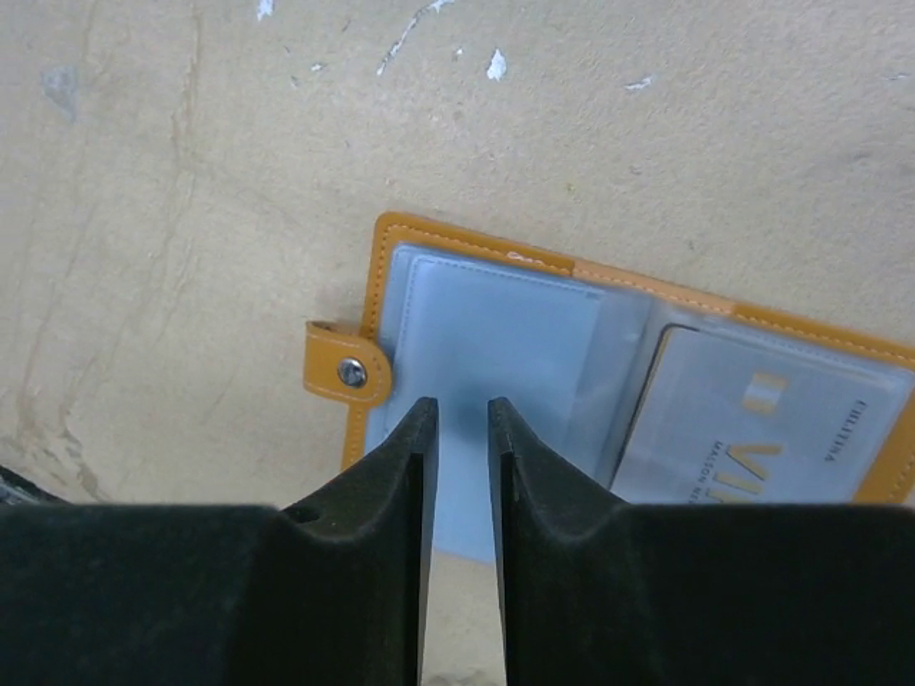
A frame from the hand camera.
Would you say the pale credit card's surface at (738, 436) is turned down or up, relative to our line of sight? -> down
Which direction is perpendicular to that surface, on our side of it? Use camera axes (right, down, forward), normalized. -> (-0.24, 0.20, -0.95)
